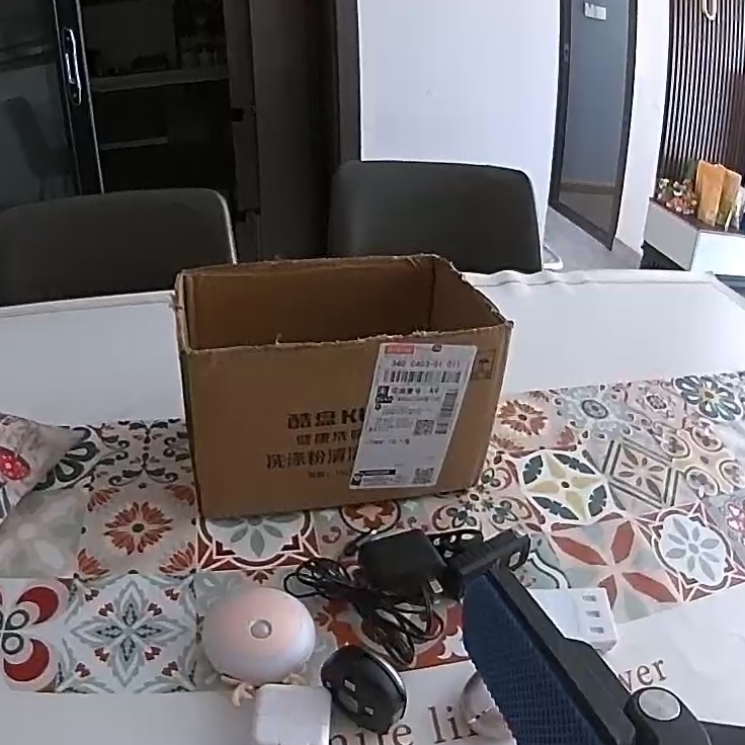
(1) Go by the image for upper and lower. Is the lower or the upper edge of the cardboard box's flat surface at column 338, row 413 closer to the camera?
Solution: Upper.
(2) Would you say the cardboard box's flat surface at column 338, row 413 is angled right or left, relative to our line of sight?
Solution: Right.
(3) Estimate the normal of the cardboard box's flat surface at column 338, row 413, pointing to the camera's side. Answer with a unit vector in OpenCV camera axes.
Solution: (0.25, 0.51, -0.82)
